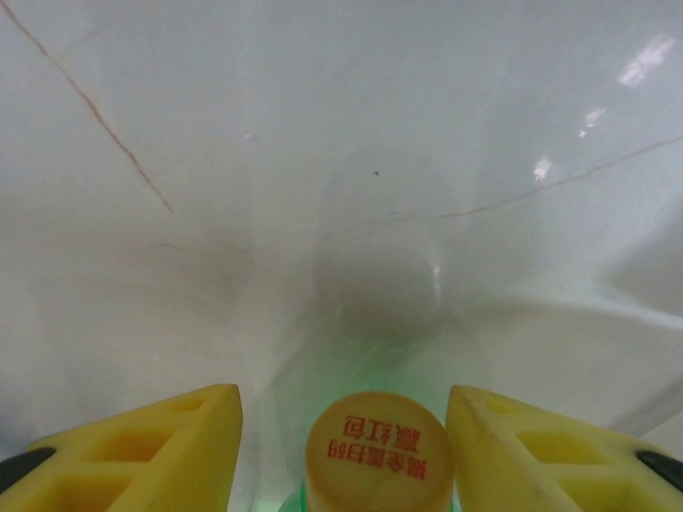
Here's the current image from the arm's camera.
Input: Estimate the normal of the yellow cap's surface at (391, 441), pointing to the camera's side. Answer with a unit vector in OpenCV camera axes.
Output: x=-0.06, y=-0.67, z=-0.74
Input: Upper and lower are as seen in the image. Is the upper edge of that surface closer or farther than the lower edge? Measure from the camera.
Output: Farther
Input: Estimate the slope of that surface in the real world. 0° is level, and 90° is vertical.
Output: 74 deg
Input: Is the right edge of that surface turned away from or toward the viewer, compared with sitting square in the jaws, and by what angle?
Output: Toward by 3 deg
